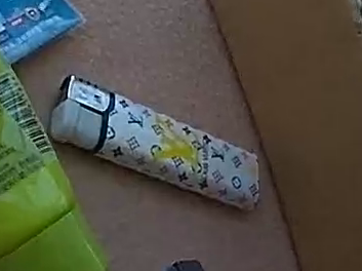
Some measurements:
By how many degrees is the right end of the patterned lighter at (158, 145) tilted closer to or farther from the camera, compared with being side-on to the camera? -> Farther by 30 degrees
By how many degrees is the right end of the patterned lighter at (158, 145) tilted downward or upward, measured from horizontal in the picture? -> Down by 23 degrees
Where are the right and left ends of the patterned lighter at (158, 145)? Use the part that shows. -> (262, 189) and (54, 102)
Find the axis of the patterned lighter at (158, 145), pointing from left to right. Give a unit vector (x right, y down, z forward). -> x=0.79, y=0.34, z=0.51
